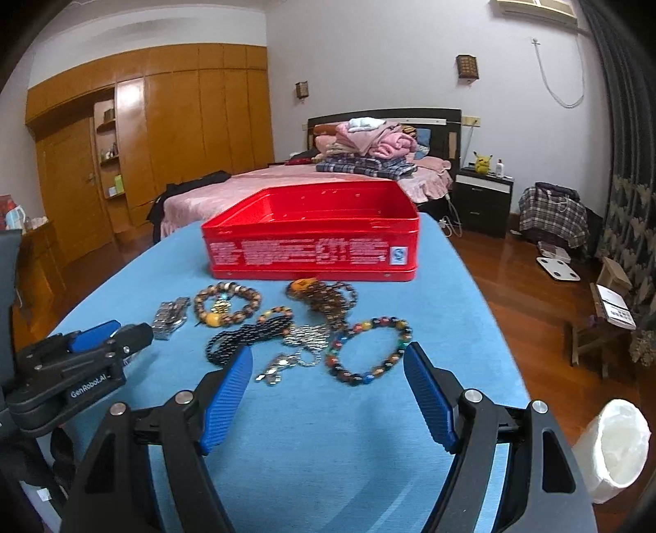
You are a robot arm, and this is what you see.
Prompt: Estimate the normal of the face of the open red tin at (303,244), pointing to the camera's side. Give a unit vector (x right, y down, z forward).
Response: [-0.14, 0.45, -0.88]

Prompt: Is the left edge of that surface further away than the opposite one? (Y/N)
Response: Y

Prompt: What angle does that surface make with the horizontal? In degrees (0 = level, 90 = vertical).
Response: 89°

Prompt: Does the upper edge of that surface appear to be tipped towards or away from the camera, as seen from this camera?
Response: towards

